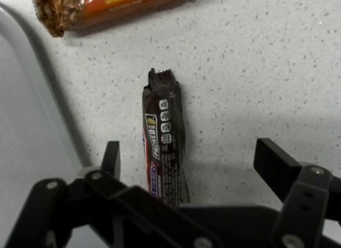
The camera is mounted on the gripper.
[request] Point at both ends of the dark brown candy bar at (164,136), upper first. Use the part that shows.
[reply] (161,67) and (167,206)
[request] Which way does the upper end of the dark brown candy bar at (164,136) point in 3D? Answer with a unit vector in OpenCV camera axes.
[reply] [-0.03, -0.98, -0.20]
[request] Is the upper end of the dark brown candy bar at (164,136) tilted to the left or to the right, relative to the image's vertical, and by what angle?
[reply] left by 2°
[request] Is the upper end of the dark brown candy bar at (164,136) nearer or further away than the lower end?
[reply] nearer
